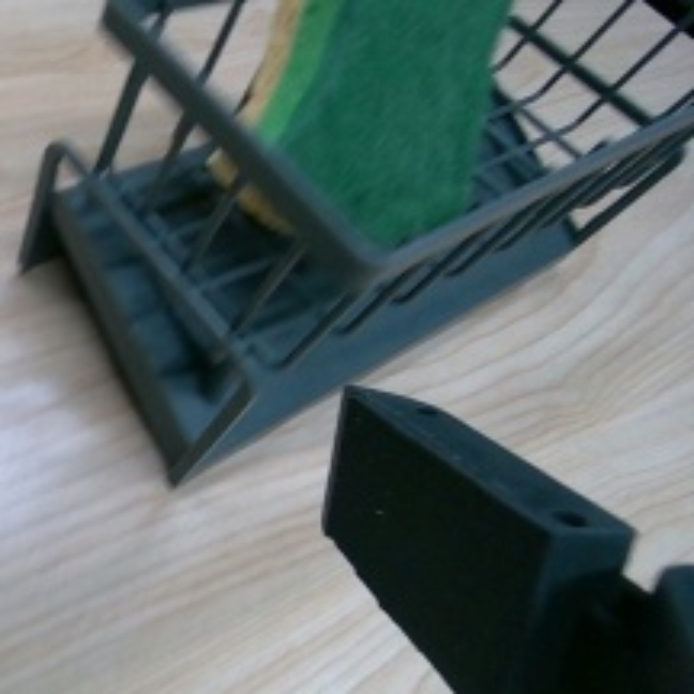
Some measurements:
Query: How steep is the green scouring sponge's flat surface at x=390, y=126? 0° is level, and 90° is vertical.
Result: 41 deg
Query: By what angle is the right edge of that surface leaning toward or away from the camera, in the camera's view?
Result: away by 49 deg
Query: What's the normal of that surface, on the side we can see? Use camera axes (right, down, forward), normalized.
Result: [0.73, 0.13, -0.67]
